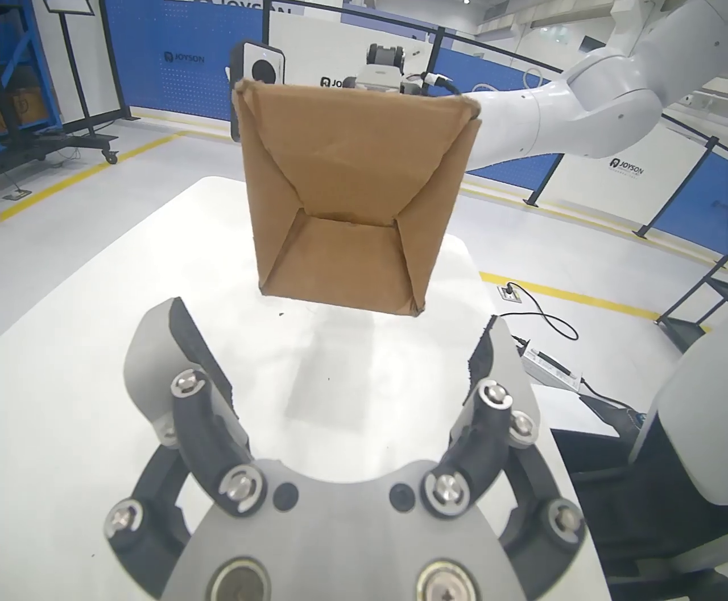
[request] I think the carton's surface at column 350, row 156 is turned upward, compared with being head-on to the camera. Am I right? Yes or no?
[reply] no
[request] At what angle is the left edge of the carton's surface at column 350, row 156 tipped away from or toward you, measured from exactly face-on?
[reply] 6° away
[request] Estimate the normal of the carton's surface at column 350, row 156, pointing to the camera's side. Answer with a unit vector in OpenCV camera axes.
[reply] x=-0.07, y=0.69, z=-0.72
